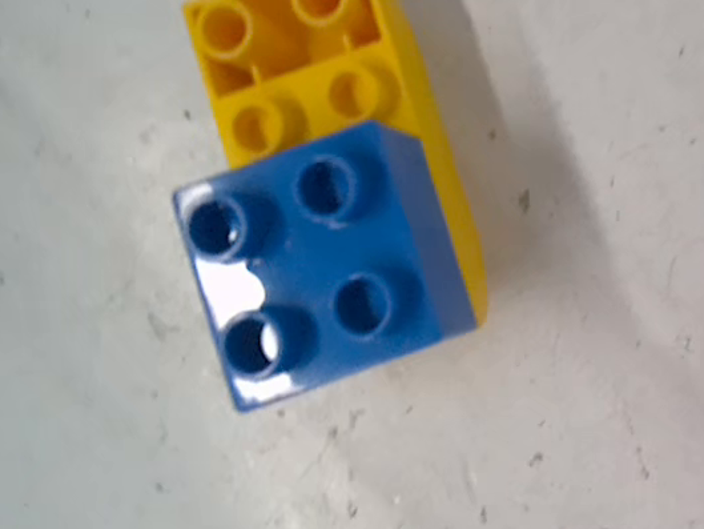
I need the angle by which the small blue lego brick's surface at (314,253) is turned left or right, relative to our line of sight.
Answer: 21 deg left
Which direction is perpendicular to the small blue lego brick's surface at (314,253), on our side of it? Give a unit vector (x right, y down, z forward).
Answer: x=-0.33, y=-0.01, z=-0.94
